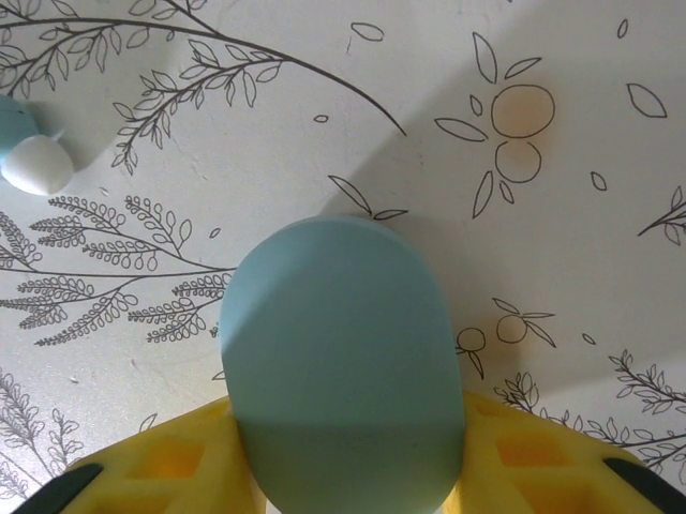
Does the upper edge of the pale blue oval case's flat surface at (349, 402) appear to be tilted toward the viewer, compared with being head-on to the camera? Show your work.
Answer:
Normal (right, down, forward): x=-0.11, y=0.22, z=-0.97
Result: yes
